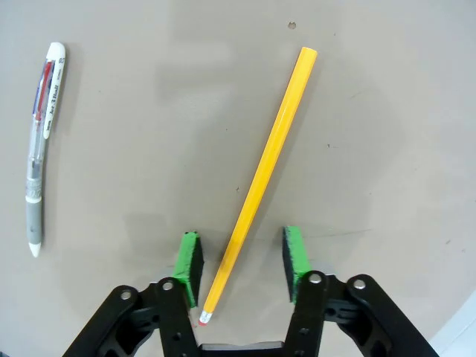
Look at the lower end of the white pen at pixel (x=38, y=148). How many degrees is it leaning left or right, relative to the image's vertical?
left by 7°
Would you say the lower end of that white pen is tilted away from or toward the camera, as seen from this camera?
away
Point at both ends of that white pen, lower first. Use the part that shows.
(x=34, y=256) and (x=61, y=43)
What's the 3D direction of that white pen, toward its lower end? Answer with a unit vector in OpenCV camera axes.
(-0.41, 0.85, 0.33)
